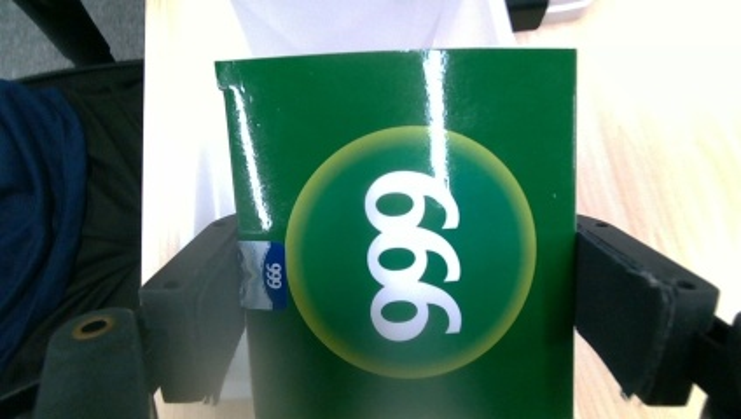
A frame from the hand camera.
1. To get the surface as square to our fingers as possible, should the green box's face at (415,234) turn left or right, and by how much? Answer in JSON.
{"turn": "right", "degrees": 1}
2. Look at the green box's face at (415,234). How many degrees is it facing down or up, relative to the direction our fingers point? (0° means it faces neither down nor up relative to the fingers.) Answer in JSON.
{"direction": "up", "degrees": 10}
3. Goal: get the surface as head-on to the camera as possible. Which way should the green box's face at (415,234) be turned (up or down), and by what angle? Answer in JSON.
{"turn": "up", "degrees": 12}
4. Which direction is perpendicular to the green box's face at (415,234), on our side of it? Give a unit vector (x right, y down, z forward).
(0.00, 0.14, -0.99)
